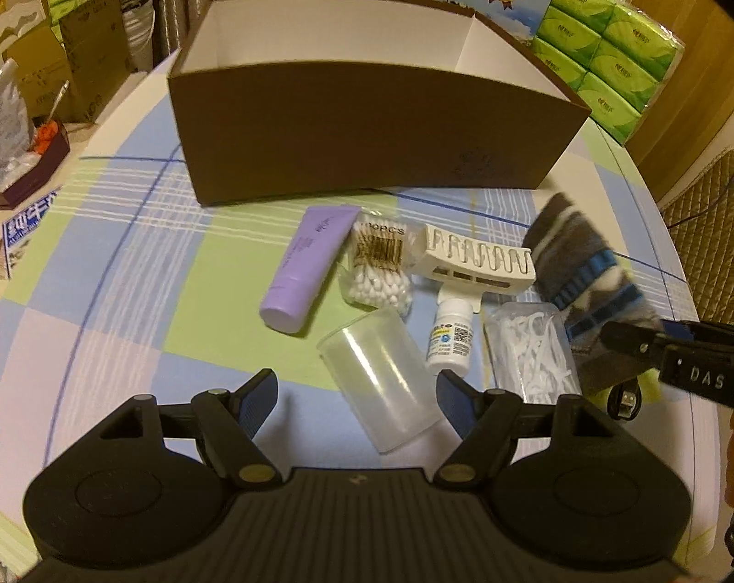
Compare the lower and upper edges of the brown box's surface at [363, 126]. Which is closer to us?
Upper
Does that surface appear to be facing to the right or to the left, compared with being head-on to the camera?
Right
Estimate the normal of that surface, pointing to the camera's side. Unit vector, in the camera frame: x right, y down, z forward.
[0.23, 0.88, -0.41]
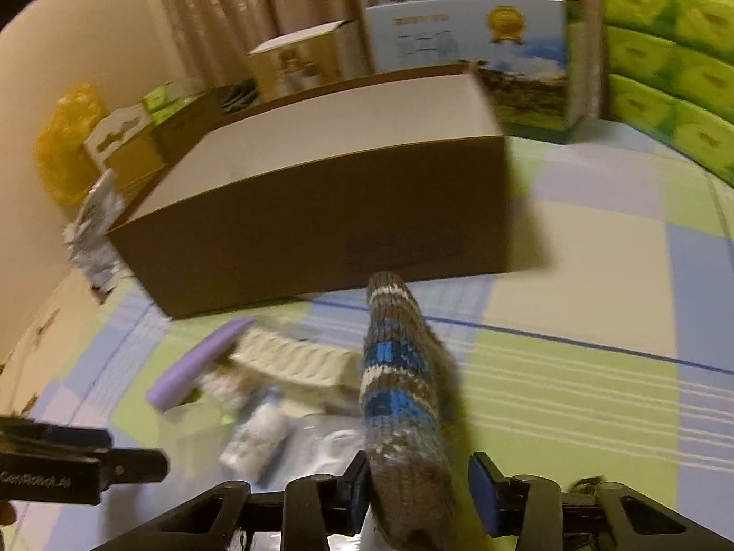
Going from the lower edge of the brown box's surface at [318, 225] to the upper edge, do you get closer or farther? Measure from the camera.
Closer
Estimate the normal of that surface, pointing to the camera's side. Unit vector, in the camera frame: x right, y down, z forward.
[-0.09, 0.68, -0.73]
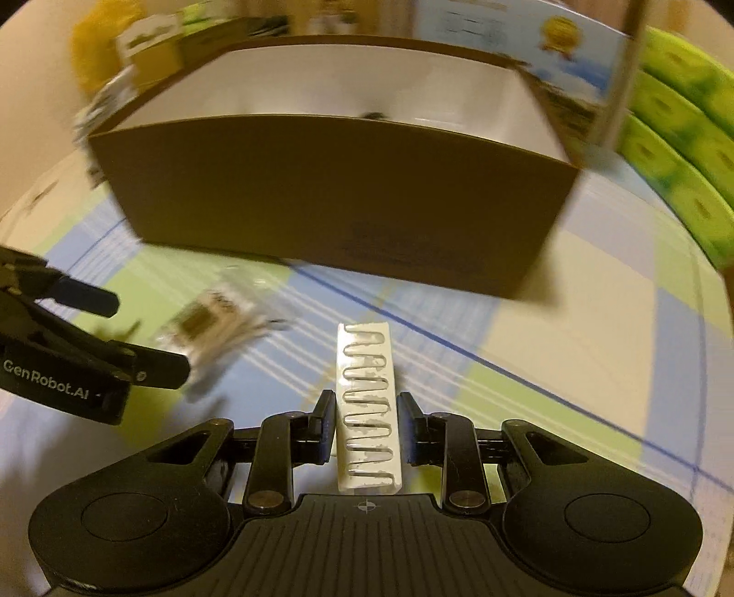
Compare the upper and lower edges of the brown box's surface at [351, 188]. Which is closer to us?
Upper
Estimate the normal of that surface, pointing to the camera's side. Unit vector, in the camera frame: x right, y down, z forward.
[-0.20, 0.80, -0.57]
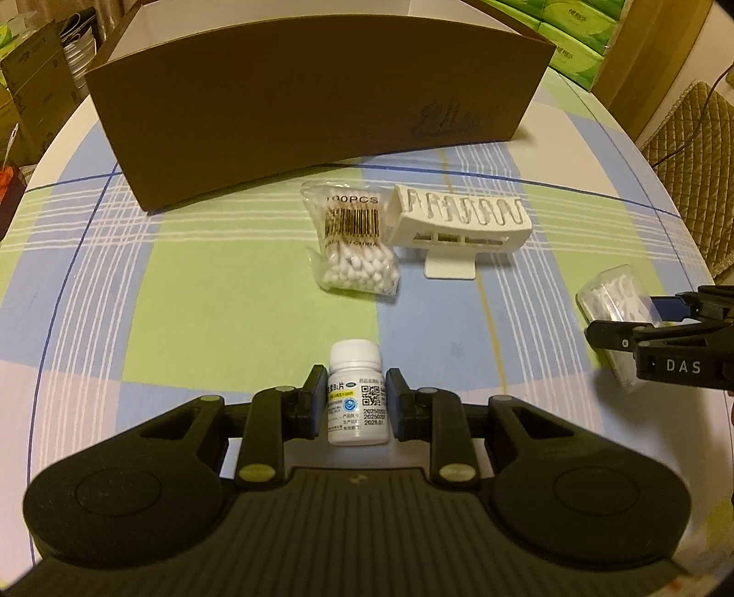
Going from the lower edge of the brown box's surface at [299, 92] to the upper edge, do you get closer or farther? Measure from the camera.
Closer
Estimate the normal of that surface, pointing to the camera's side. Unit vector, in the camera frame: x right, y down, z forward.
[0.39, 0.85, -0.36]
